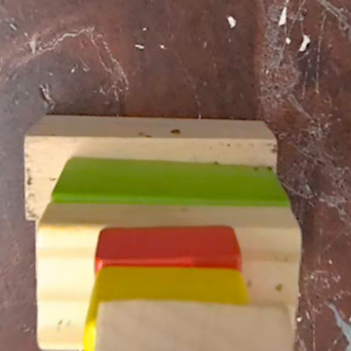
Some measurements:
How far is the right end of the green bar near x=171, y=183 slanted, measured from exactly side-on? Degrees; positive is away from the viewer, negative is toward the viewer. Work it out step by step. Ends: right x=288, y=188; left x=53, y=178
Axis, left to right (right, down, forward): x=1.00, y=0.04, z=0.02
Result: 1
